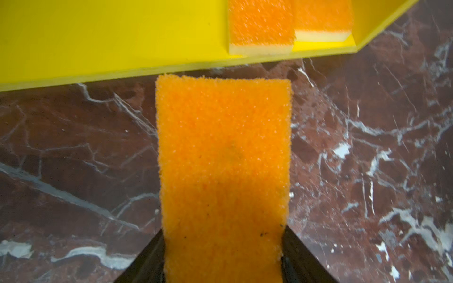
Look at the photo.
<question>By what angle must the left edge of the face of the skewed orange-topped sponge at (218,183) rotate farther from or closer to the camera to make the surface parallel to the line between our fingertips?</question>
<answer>turn it 1° farther from the camera</answer>
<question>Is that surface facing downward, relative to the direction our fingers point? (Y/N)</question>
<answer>N</answer>
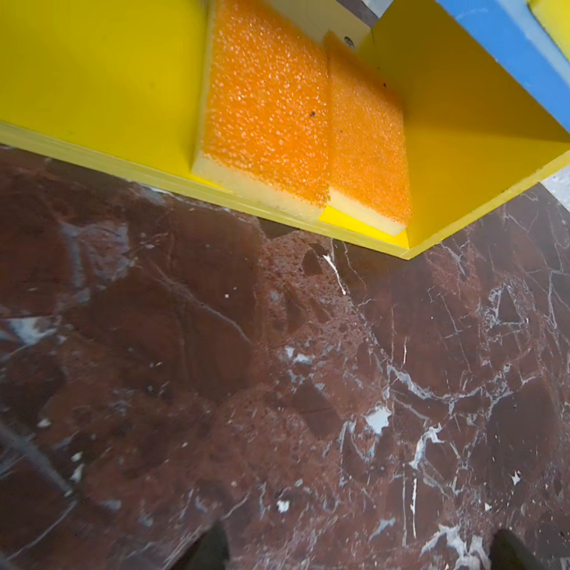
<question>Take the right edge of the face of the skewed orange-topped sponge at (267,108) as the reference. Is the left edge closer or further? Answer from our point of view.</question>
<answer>closer</answer>
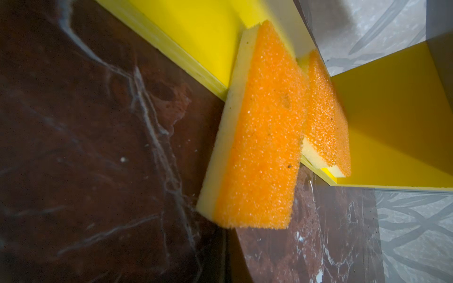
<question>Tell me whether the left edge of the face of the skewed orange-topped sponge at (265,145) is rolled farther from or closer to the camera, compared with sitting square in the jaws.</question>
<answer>closer</answer>
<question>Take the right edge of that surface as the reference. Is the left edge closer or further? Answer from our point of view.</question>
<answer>closer</answer>
